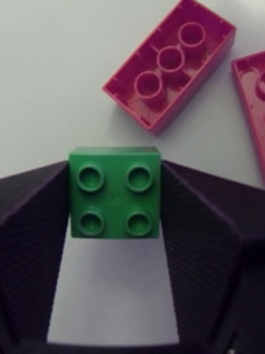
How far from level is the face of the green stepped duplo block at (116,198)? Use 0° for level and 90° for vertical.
21 deg
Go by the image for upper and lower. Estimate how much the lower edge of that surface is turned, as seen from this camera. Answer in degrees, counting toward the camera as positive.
-17
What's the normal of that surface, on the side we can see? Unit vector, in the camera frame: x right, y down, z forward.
x=0.03, y=0.23, z=-0.97
